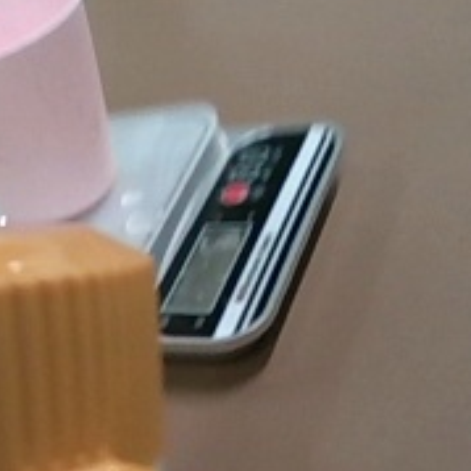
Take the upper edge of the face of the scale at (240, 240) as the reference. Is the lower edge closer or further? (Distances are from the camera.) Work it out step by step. Normal (right, down, forward): (-0.21, -0.80, -0.56)
Result: Closer.
